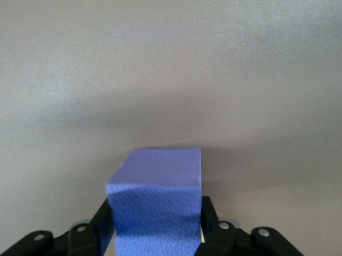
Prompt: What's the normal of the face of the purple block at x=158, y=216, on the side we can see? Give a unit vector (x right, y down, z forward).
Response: [-0.08, 0.23, -0.97]

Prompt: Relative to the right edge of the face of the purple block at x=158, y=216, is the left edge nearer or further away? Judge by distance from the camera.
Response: Further away

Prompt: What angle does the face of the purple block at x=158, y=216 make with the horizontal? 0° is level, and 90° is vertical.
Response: 4 deg

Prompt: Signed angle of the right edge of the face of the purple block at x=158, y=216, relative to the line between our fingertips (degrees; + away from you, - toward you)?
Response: -5

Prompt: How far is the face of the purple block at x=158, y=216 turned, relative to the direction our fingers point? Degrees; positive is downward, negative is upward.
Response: 7

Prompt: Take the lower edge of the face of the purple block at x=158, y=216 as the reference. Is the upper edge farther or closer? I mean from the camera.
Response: Closer

